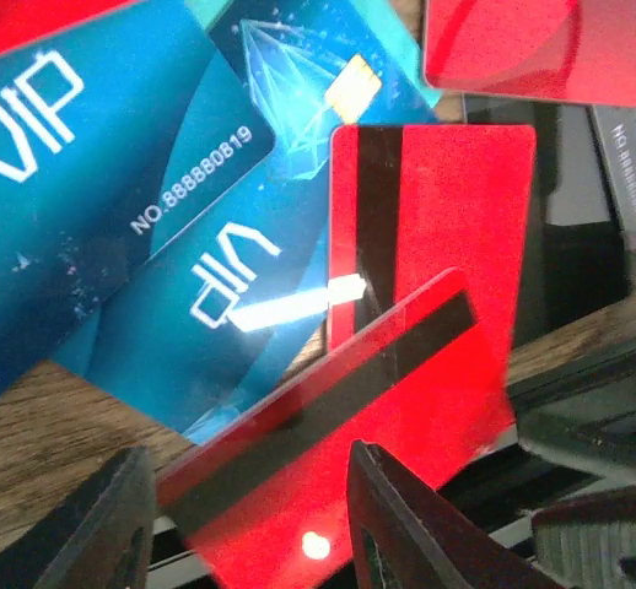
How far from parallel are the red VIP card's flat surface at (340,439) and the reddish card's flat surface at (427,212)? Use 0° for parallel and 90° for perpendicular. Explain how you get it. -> Normal (right, down, forward): x=0.48, y=0.22, z=-0.85
Other normal: x=0.49, y=0.22, z=-0.85
Result: 0°.
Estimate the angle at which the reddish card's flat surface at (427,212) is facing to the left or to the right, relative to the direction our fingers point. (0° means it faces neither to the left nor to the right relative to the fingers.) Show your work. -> Normal (right, down, forward): x=0.49, y=0.22, z=-0.85
Fingers: x=-0.13, y=-0.41, z=0.90
Result: 22° right.
